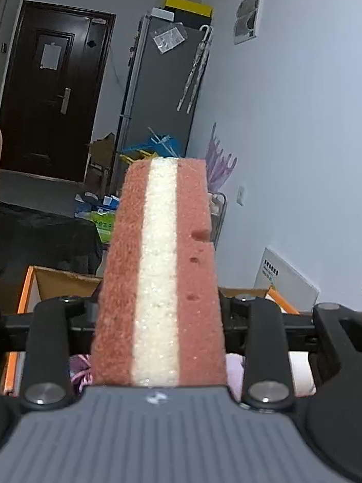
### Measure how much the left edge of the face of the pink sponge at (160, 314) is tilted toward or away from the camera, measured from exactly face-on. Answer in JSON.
{"direction": "away", "degrees": 3}

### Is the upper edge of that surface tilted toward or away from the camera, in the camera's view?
away

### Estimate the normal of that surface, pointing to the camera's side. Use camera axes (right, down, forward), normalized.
x=-0.01, y=-0.81, z=-0.59

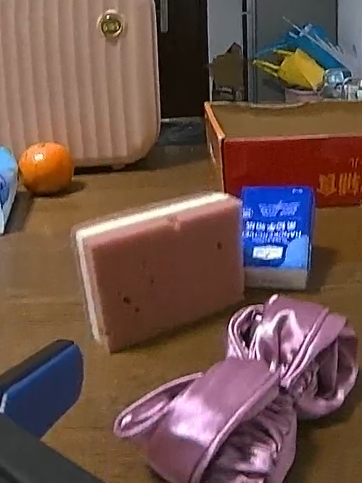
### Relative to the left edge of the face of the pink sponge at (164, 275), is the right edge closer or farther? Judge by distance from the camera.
farther

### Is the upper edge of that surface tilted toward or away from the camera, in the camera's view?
toward

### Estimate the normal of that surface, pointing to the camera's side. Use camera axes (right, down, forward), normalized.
x=0.52, y=0.29, z=-0.80

